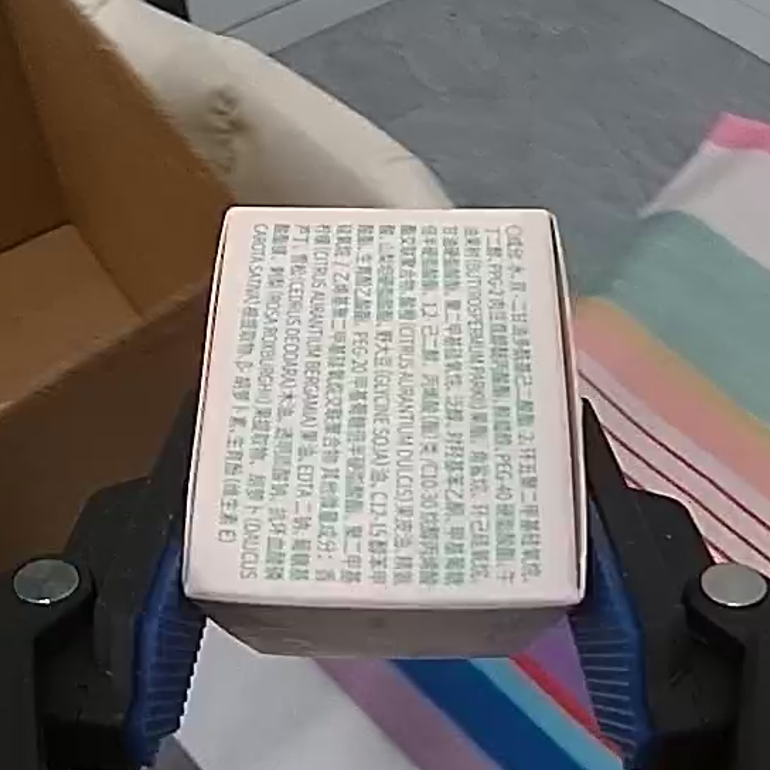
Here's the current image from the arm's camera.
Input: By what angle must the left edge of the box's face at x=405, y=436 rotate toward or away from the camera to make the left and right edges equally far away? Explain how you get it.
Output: Normal (right, down, forward): x=-0.03, y=-0.42, z=-0.91
Result: Turn it toward the camera by 1 degree
